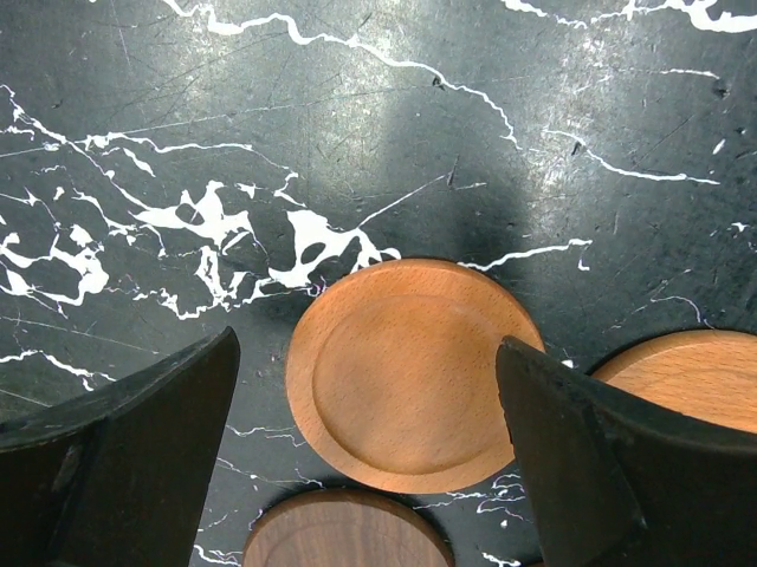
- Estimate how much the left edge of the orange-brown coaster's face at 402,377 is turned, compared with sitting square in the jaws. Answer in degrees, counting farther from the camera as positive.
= 4
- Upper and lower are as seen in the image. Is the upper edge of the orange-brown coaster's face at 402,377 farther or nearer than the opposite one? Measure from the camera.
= Nearer.
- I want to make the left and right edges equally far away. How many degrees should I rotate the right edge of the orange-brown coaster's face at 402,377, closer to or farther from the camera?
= Turn it 1 degree farther from the camera.
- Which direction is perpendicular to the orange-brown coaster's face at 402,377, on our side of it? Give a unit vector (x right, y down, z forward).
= x=-0.06, y=0.29, z=-0.95
